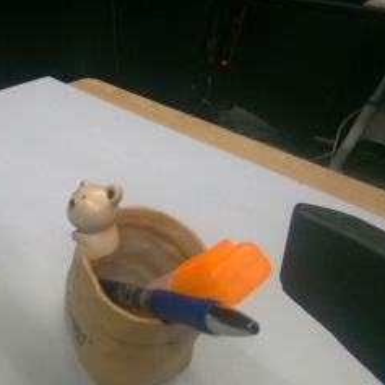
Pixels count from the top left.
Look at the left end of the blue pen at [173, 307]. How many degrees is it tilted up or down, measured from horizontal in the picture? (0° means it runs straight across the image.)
Up by 16 degrees

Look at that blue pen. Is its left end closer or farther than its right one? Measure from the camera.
Farther

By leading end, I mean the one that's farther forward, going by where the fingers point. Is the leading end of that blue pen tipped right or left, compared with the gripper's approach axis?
Left

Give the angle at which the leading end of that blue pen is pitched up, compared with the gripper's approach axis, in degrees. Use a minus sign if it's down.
-28

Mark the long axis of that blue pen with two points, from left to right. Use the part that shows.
[98, 286] and [259, 331]

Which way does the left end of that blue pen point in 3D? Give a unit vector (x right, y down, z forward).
(-0.57, 0.16, 0.81)

